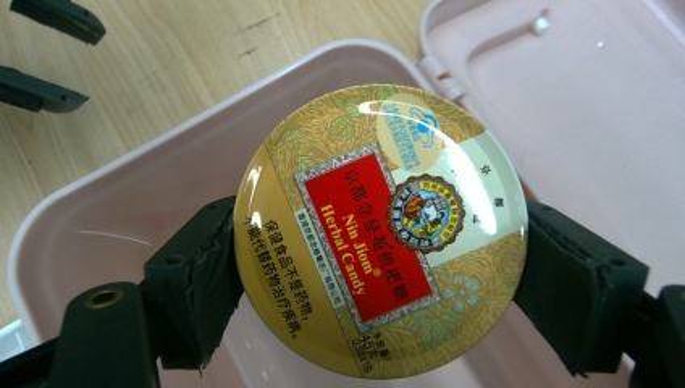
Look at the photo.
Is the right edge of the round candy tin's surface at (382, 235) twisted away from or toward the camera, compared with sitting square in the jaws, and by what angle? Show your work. Normal (right, down, forward): [-0.02, 0.02, -1.00]
Line between the fingertips: [1.00, 0.01, 0.01]
Result: toward by 1°
